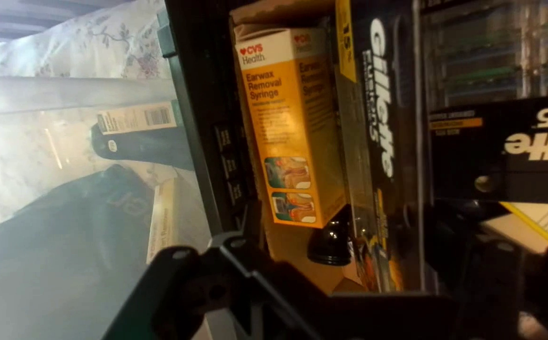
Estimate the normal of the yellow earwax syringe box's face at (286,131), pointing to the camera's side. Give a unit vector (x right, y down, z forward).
x=-0.55, y=0.35, z=-0.76
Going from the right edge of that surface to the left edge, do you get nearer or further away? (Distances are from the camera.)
Further away.
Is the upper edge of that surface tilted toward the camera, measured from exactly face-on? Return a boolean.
True
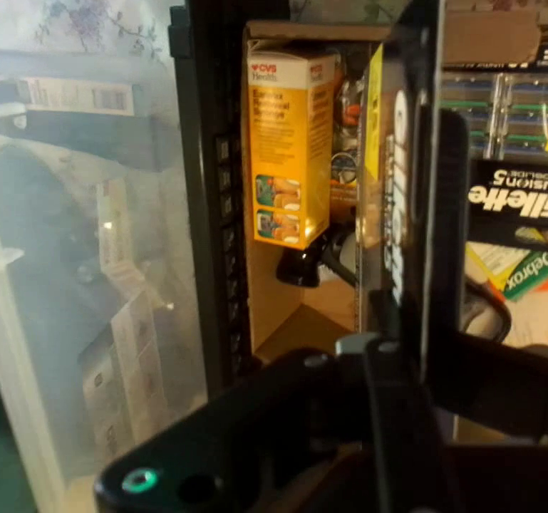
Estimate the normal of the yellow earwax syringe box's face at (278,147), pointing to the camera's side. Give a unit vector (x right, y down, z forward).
x=-0.43, y=0.42, z=-0.80
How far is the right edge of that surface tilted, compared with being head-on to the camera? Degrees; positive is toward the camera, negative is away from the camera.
26
